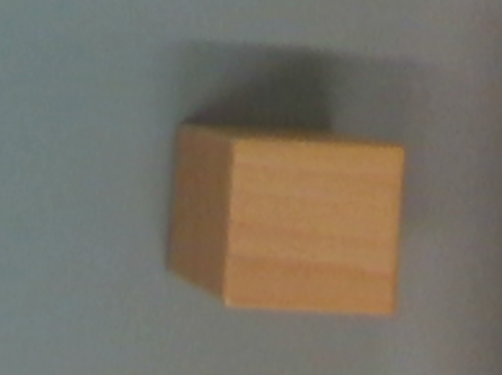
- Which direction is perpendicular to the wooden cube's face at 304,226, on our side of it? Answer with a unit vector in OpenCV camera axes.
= x=0.35, y=0.14, z=-0.93
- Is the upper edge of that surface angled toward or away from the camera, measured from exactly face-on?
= Toward
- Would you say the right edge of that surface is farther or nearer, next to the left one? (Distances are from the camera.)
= Farther
